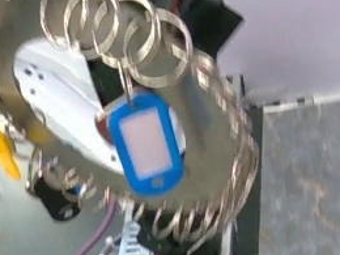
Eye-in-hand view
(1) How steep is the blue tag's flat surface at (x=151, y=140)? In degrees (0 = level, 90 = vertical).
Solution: 87°
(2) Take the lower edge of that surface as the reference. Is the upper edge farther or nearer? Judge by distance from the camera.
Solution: nearer
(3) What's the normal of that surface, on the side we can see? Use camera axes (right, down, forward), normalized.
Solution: [0.01, 0.71, -0.70]
